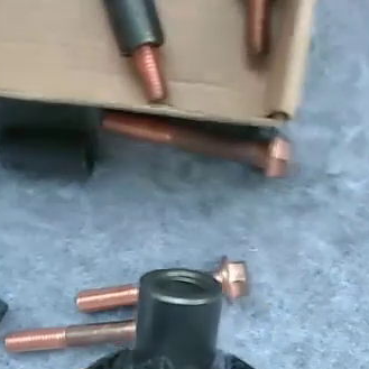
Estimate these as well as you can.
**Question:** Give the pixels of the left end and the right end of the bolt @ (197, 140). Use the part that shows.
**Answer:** (103, 118) and (289, 161)

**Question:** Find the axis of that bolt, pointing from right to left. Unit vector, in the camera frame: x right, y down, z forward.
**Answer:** x=-0.96, y=-0.22, z=0.16

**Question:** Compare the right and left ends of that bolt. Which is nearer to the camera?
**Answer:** right

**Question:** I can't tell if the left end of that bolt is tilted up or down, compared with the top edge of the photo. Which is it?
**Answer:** up

